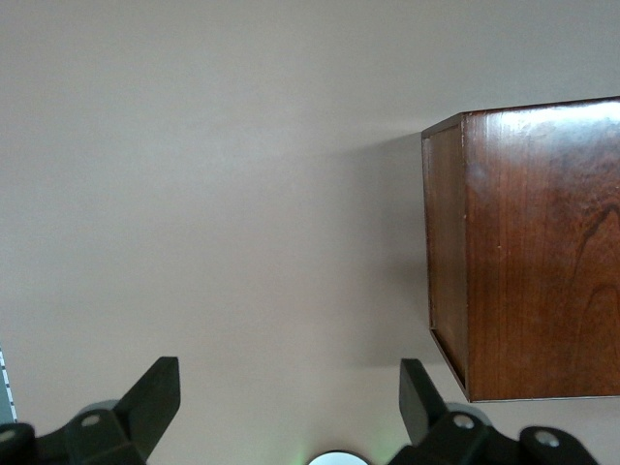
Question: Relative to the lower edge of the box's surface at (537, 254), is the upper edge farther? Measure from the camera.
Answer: nope

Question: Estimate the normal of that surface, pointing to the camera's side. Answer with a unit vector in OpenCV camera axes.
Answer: x=-0.09, y=0.15, z=-0.98

